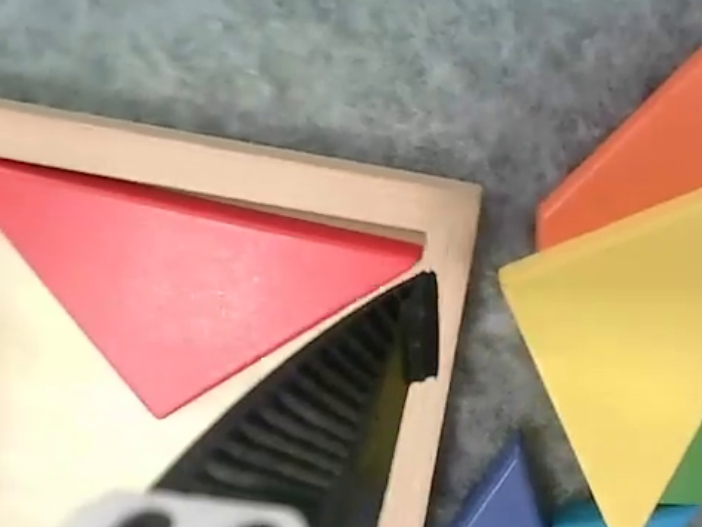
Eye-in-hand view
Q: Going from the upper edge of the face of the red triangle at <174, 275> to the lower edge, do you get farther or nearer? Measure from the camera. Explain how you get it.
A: Normal (right, down, forward): (-0.19, 0.33, -0.93)
Result: farther
